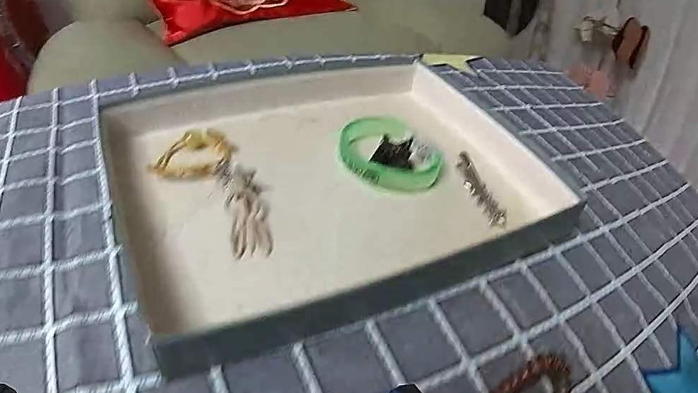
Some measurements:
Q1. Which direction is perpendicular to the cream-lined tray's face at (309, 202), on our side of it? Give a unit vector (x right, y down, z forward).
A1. x=0.17, y=-0.77, z=-0.62

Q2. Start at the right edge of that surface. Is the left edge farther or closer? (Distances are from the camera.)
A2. Closer

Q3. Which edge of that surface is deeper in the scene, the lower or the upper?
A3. Upper

